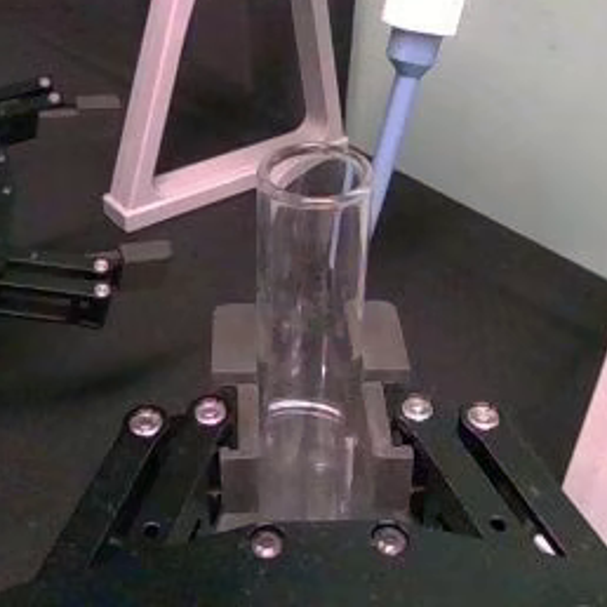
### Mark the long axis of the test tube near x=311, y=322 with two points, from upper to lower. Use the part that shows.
x=304, y=144 and x=319, y=519

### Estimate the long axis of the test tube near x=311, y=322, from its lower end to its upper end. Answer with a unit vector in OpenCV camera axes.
x=-0.03, y=-0.89, z=-0.46

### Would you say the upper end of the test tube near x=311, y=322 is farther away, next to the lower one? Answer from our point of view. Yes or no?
no

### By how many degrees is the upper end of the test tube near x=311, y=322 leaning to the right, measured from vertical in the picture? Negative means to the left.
-2

